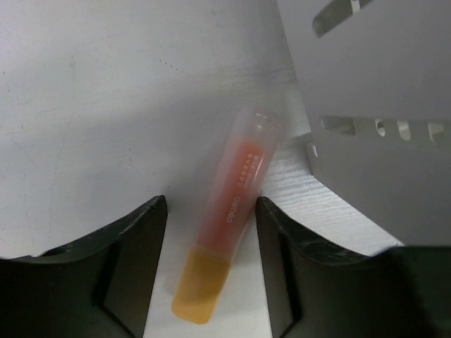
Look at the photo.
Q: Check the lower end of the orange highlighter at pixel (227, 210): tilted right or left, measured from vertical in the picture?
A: left
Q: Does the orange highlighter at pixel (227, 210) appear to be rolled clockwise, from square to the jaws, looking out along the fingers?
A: yes
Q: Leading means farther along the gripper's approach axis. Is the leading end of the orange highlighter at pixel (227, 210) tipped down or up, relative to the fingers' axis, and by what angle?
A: 43 deg up
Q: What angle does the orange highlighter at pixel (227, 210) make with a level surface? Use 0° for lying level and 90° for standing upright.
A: 8 deg
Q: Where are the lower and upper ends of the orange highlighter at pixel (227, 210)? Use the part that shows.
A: (190, 322) and (261, 108)
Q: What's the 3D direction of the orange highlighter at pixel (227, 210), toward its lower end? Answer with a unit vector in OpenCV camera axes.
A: [-0.31, 0.95, 0.05]
